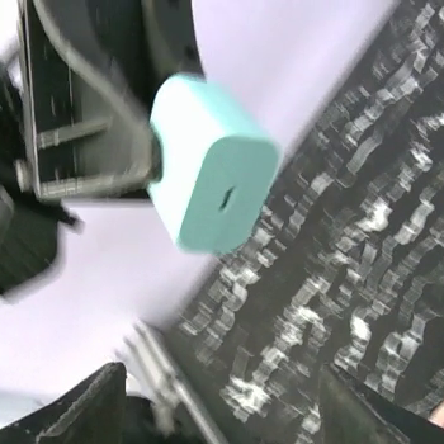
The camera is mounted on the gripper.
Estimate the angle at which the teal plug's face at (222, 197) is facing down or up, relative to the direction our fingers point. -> 3 degrees up
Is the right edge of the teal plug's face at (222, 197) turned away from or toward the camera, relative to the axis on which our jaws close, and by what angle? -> 19 degrees away
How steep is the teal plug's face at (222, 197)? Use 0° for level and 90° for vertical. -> 82 degrees
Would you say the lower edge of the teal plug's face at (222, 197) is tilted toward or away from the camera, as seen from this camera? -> Away
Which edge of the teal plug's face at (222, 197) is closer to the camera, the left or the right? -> Left
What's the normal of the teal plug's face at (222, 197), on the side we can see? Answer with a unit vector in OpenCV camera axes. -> (0.33, 0.57, -0.76)
